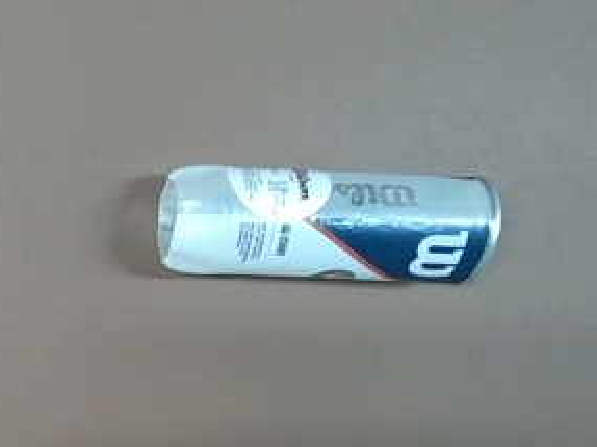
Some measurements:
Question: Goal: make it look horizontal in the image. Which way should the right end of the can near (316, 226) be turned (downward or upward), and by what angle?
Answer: turn it up by 3°

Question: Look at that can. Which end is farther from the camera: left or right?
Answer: right

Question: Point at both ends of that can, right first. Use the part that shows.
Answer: (498, 236) and (158, 217)

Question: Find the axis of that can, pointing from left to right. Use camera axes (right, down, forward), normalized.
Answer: x=0.95, y=0.09, z=0.31

